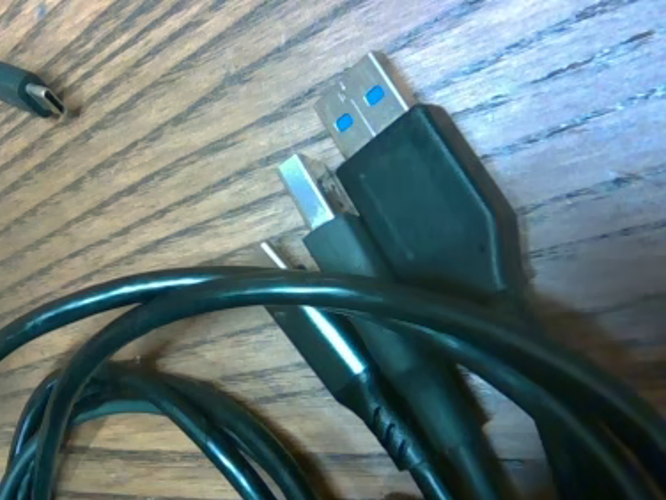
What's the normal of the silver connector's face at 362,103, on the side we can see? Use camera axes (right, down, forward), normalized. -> [-0.31, -0.04, -0.95]
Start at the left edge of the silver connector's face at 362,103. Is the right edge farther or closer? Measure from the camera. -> closer
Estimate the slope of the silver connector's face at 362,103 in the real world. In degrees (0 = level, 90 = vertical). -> 1 degree
